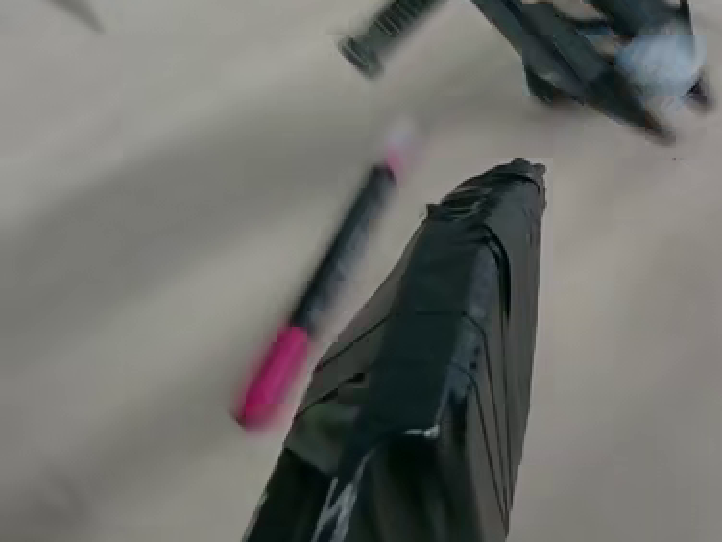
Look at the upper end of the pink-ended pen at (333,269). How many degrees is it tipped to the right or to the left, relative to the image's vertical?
28 deg right.
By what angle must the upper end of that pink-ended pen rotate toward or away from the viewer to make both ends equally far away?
Turn it 34 deg toward the viewer.
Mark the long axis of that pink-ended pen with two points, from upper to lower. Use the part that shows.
(410,127) and (247,428)
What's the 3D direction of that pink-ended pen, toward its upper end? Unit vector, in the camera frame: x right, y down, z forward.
x=0.36, y=-0.76, z=0.55
